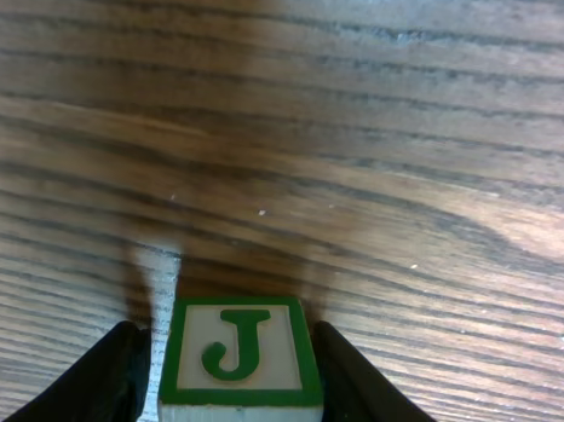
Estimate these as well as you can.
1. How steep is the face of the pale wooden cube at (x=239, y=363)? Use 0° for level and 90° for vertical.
84°
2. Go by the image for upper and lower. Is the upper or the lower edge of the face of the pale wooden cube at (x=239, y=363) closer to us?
Lower
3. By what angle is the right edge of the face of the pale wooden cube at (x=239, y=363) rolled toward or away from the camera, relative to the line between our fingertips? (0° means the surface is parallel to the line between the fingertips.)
Toward by 1°
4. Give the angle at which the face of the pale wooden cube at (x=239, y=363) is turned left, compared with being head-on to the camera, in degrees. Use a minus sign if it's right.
-3
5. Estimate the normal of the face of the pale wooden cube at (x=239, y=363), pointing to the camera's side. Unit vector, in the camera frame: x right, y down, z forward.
[0.09, -0.84, -0.54]
